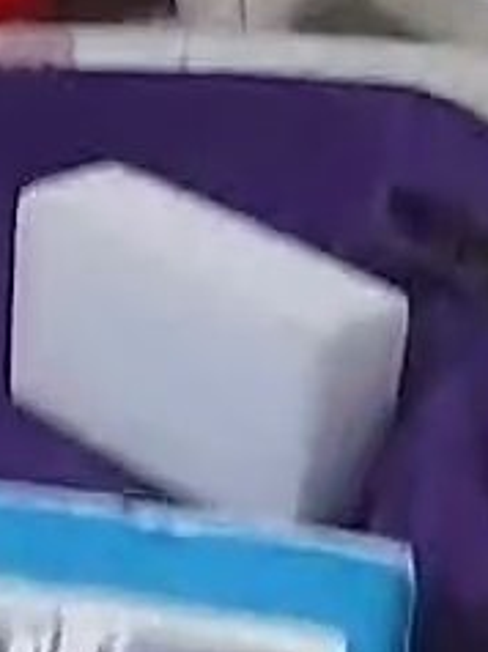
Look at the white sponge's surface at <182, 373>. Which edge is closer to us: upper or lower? the upper edge
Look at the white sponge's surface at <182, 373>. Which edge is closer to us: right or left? the right edge
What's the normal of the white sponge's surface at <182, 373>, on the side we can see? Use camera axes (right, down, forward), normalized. (-0.62, 0.26, -0.74)
